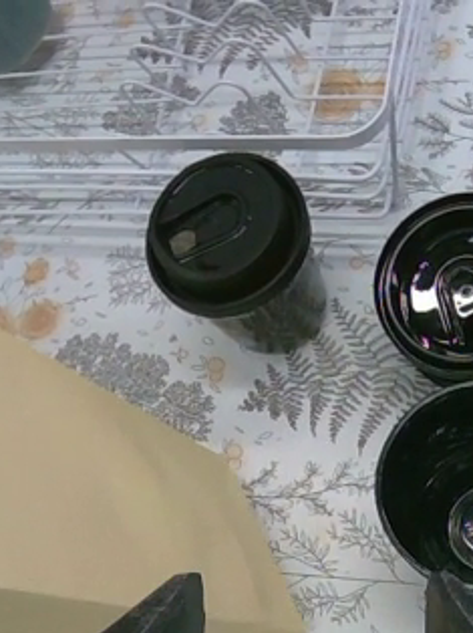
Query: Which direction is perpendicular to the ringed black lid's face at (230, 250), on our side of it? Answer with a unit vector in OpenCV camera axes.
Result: (-0.36, -0.44, -0.82)
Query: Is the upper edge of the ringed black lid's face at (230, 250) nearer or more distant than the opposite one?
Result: more distant
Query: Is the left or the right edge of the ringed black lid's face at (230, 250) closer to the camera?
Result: the right edge
